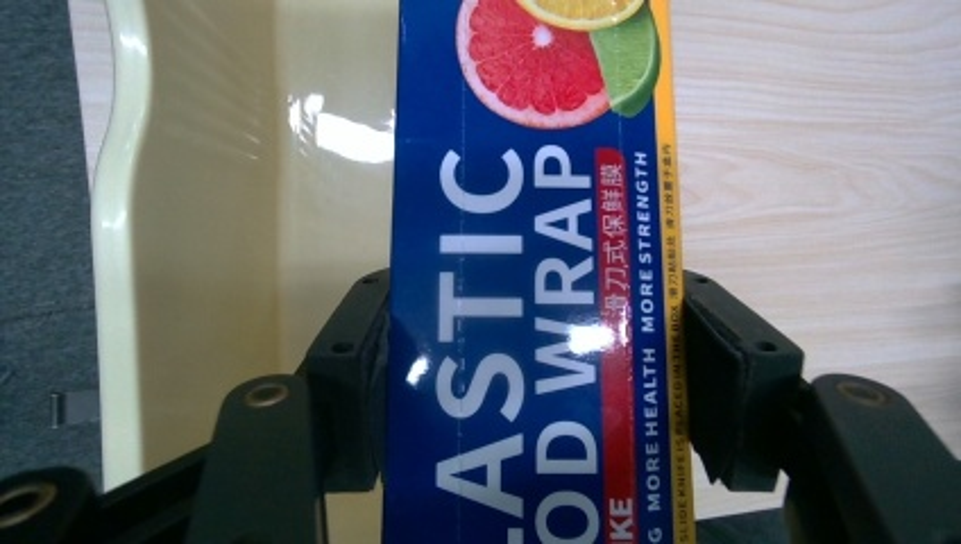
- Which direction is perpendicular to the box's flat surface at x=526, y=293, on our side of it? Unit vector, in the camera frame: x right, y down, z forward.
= (0.04, -0.15, -0.99)
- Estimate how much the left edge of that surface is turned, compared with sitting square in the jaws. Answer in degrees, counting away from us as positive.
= -2
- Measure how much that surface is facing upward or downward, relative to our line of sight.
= 6° up.
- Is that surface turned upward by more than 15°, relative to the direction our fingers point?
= Yep.
